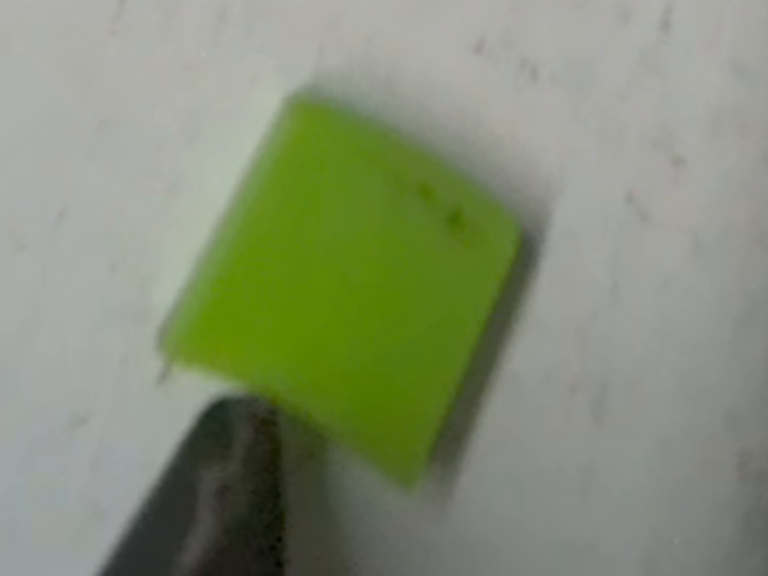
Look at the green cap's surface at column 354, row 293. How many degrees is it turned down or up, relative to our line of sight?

down by 7 deg

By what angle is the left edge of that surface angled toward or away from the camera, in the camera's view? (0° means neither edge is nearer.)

toward the camera by 6 deg

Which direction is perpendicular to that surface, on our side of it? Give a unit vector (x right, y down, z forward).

x=0.13, y=0.12, z=-0.98

